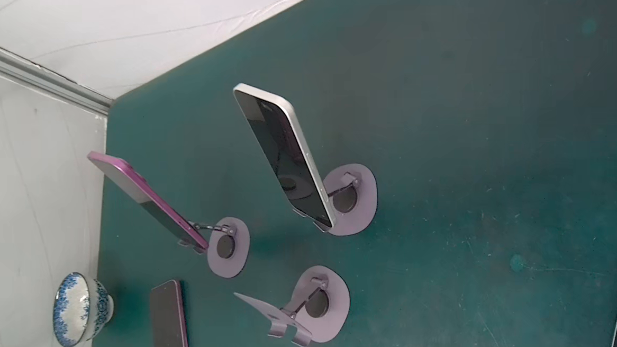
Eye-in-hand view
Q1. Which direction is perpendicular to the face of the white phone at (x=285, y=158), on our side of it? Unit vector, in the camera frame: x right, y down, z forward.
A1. x=-0.64, y=0.66, z=-0.40

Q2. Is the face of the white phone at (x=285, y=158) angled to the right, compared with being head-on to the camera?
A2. no

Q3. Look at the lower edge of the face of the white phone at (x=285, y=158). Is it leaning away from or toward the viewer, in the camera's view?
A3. away from the viewer

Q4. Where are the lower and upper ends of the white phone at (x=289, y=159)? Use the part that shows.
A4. (x=327, y=231) and (x=248, y=78)

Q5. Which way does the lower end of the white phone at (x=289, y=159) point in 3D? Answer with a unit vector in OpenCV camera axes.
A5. x=0.38, y=0.72, z=0.57

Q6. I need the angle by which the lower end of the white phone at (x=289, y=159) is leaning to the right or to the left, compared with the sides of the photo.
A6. to the right by 27°

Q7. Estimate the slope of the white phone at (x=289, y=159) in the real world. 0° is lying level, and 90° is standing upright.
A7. 60°

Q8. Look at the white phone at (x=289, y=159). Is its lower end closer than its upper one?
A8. no

